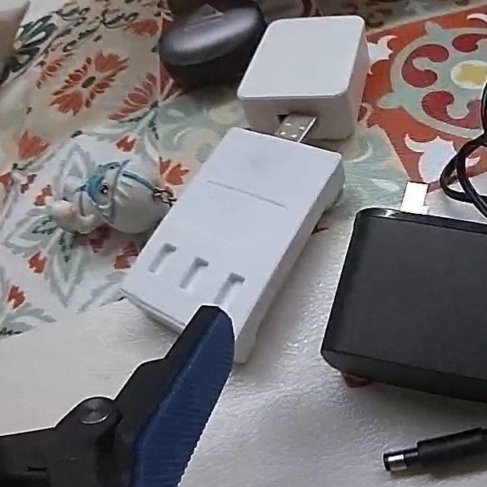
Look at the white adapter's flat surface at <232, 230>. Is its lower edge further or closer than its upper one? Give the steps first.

Normal (right, down, forward): x=-0.31, y=-0.51, z=-0.80
Result: closer

